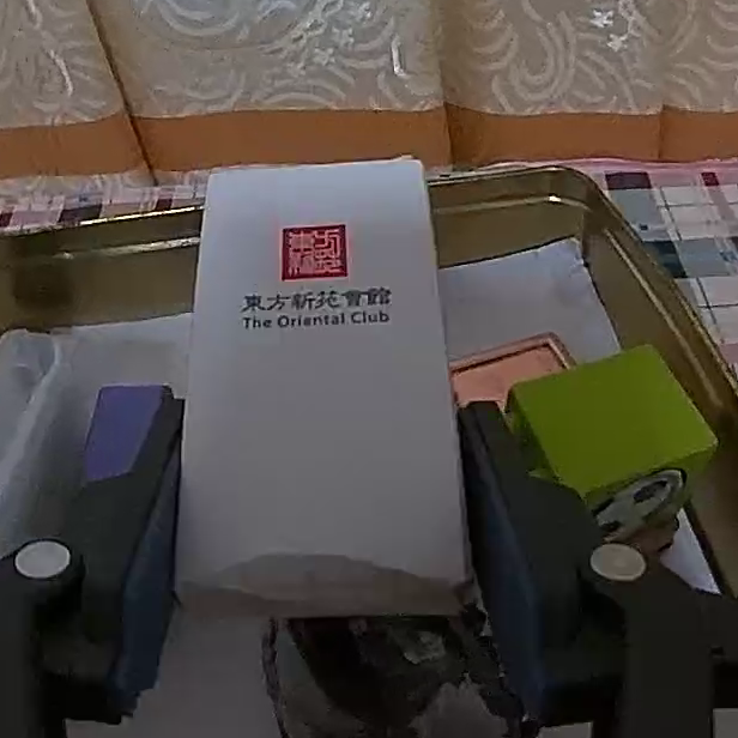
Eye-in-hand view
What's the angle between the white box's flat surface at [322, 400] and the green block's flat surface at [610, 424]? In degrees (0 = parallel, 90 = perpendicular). 14 deg
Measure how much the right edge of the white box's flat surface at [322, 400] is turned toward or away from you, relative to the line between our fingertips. Toward by 3 deg
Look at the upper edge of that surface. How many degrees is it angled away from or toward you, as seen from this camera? Away by 24 deg
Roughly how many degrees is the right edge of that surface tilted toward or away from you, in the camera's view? Toward by 3 deg
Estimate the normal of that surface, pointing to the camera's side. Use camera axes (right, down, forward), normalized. (0.00, -0.44, -0.90)
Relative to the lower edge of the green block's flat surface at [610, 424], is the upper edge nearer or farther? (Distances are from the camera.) Farther
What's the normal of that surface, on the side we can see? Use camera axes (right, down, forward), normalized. (-0.02, -0.64, -0.77)
